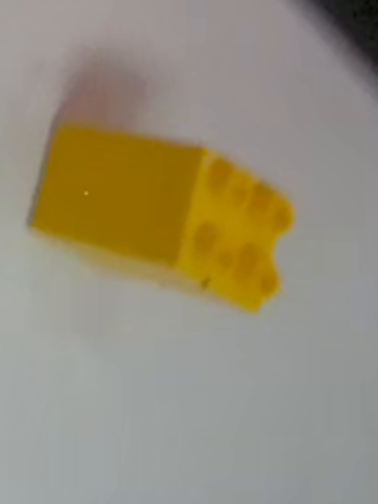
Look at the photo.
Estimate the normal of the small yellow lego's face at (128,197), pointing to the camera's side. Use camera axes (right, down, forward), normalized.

x=-0.50, y=-0.30, z=-0.81

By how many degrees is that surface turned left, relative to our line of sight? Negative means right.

33

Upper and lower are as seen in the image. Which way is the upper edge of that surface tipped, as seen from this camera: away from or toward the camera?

away from the camera

